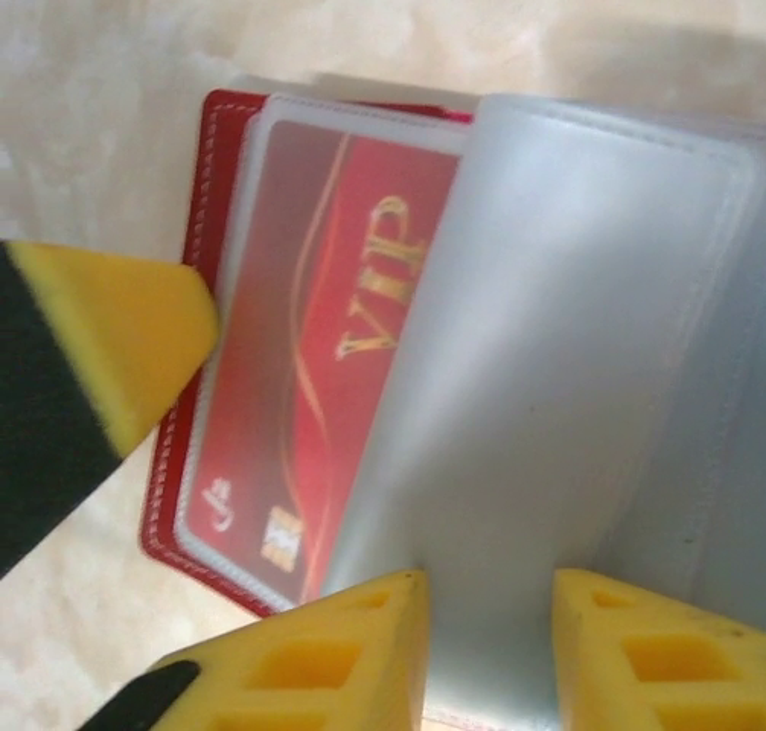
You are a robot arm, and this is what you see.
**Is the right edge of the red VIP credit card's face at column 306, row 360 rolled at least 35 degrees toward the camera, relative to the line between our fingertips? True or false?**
False.

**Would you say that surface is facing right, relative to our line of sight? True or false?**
False.

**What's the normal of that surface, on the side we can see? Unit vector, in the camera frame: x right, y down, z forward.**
x=-0.59, y=0.01, z=-0.81

